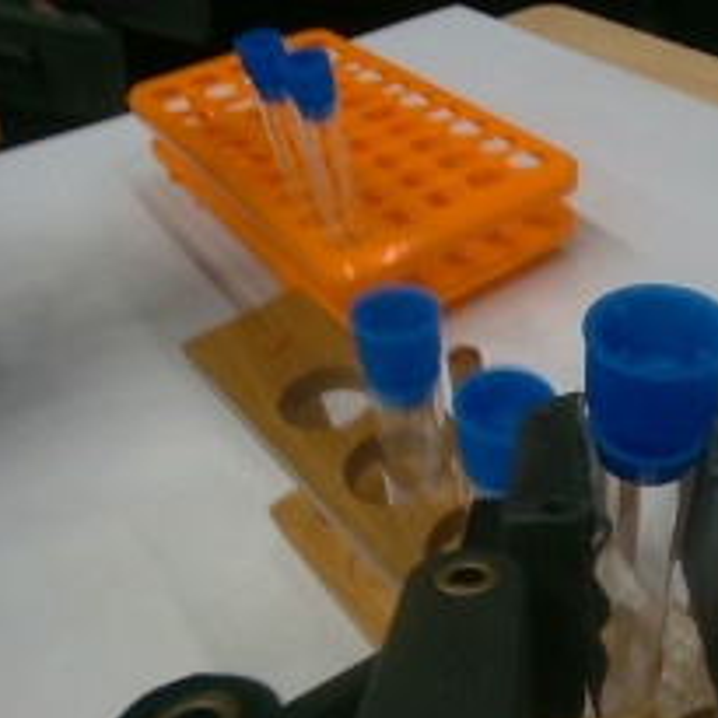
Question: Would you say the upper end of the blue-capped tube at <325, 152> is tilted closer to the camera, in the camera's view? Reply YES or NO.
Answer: YES

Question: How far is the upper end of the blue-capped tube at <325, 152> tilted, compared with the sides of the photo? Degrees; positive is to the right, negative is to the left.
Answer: -12

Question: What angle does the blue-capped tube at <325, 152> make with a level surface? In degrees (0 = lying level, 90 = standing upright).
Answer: 83 deg

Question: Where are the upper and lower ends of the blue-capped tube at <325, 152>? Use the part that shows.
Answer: <302, 50> and <346, 247>

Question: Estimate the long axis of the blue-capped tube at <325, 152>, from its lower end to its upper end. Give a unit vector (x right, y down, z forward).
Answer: x=-0.15, y=-0.69, z=-0.71

